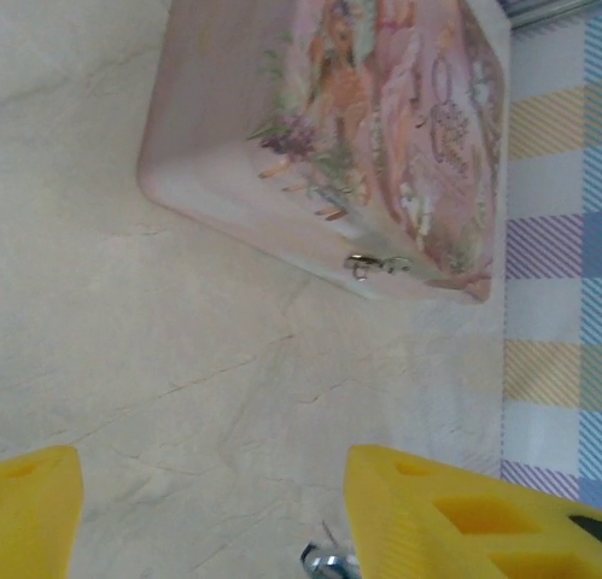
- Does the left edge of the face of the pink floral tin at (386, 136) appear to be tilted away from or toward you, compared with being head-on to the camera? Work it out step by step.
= Normal (right, down, forward): (0.82, 0.01, -0.58)
Result: Toward
